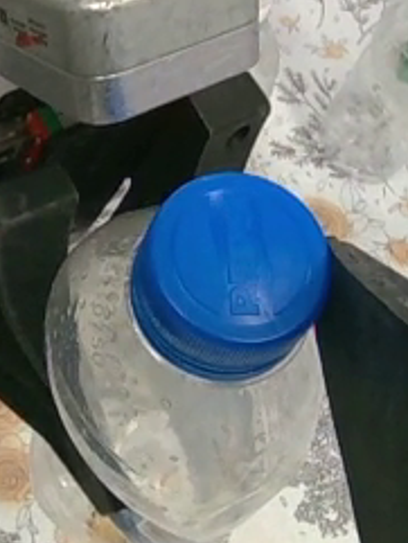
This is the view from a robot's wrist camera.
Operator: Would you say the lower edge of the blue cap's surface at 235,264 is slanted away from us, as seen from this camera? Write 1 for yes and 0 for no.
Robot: 0
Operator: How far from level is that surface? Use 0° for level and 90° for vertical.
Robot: 8 deg
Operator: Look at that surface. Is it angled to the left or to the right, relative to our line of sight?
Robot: Right
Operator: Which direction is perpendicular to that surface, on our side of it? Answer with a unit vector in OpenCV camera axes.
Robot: x=0.13, y=-0.40, z=-0.91
